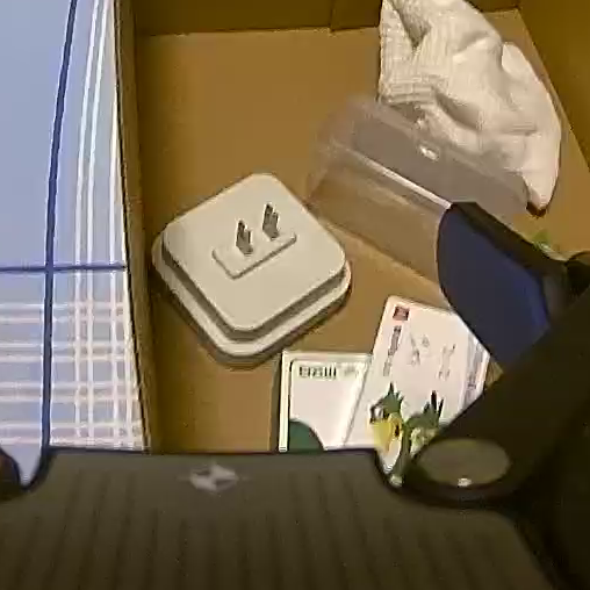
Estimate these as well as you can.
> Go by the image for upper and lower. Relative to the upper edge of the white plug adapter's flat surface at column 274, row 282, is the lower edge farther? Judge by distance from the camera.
No
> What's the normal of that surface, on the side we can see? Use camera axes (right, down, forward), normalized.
[0.13, -0.40, -0.91]
